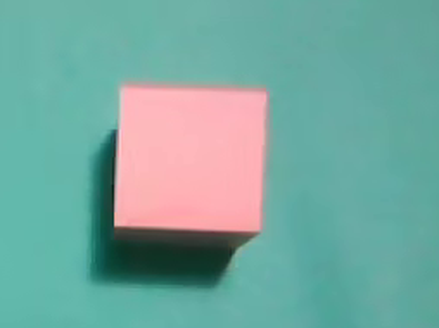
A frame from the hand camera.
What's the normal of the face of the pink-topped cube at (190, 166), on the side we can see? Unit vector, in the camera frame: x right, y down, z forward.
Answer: x=0.10, y=-0.06, z=-0.99
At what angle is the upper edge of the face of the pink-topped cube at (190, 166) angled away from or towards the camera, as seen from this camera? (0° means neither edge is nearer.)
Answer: Away from the camera by 3°
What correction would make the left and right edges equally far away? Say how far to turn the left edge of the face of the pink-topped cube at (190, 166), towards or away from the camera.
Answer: Turn it away from the camera by 4°
